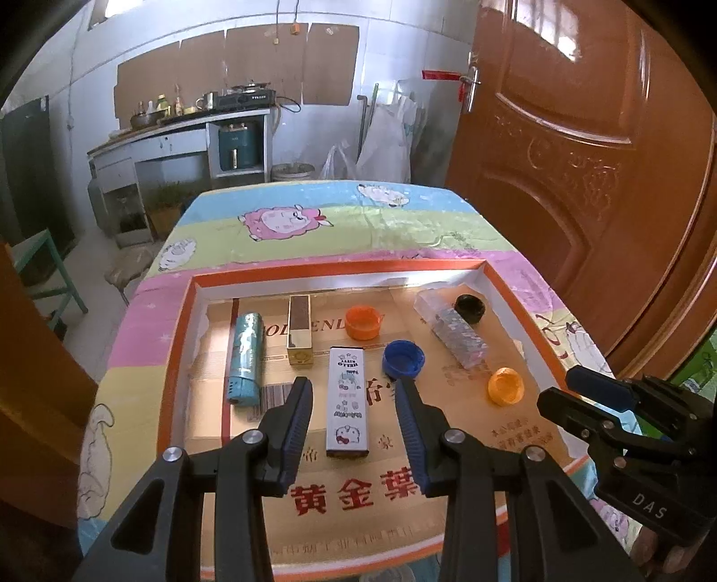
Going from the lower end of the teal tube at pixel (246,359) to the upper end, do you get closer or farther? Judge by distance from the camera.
Farther
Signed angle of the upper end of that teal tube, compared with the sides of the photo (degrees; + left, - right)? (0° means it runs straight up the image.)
-6
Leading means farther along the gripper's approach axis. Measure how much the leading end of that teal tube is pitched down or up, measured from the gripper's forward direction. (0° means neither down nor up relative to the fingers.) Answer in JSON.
{"direction": "up", "degrees": 26}
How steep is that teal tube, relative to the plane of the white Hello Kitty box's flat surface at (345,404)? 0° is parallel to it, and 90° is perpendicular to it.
4 degrees
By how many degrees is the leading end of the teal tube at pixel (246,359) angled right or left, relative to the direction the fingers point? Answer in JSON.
{"direction": "left", "degrees": 11}
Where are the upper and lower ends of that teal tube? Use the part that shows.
(253,312) and (242,407)
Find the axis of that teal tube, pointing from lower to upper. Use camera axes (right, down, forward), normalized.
[-0.18, -0.59, 0.78]
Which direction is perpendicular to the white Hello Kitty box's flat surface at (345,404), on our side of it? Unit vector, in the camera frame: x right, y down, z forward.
[0.11, -0.77, -0.63]
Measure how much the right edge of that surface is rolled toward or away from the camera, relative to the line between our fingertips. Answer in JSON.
{"direction": "away", "degrees": 5}
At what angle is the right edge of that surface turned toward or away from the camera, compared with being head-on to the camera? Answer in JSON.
{"direction": "away", "degrees": 5}
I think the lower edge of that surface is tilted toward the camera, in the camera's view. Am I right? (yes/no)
Yes
